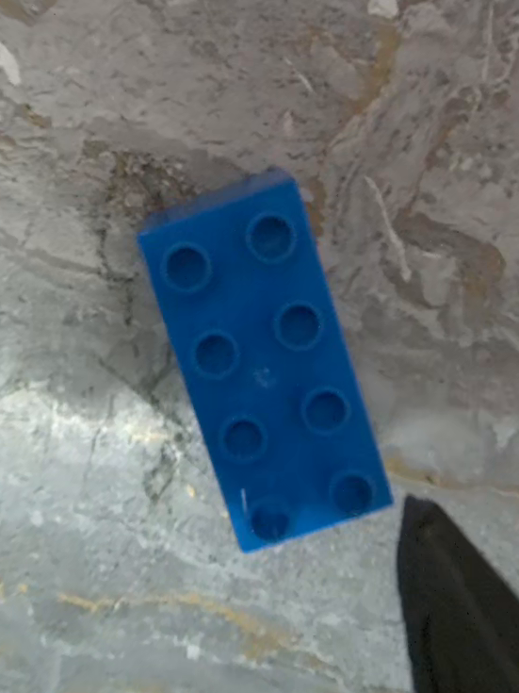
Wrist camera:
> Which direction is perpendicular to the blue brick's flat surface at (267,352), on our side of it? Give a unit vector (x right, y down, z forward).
x=0.08, y=0.35, z=-0.93
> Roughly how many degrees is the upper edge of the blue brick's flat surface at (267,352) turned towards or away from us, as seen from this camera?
21° towards
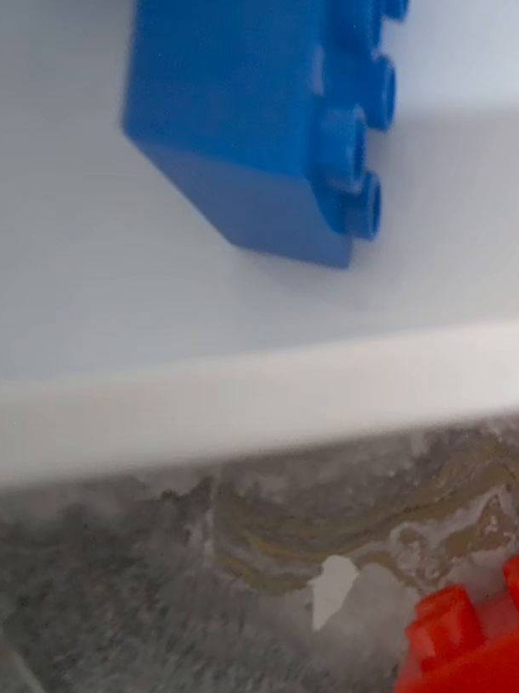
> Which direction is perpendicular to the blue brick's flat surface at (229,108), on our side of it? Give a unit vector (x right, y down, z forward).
x=-0.28, y=-0.16, z=-0.95
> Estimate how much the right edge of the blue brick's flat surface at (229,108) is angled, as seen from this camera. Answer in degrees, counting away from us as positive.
-17
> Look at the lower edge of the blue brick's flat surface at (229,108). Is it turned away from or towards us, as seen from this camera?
towards
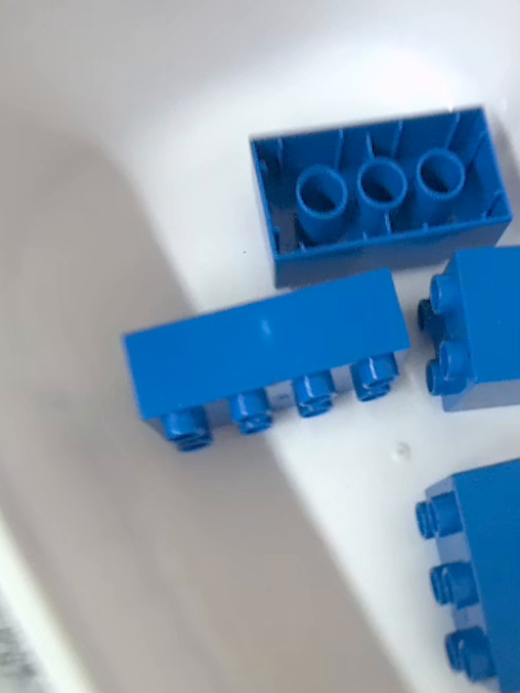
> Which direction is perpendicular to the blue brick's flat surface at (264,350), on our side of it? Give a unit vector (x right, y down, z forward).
x=-0.06, y=-0.25, z=-0.97
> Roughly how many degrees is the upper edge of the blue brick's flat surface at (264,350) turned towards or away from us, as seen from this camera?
14° away
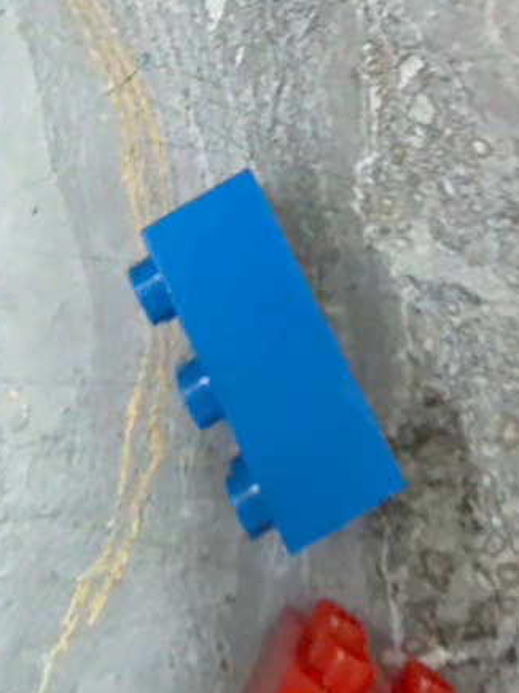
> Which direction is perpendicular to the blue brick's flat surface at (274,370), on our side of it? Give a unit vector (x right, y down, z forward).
x=-0.02, y=0.06, z=-1.00
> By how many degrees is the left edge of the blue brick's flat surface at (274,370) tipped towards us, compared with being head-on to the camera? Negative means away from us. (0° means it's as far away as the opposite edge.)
0
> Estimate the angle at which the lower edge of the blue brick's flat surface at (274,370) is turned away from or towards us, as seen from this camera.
4° away
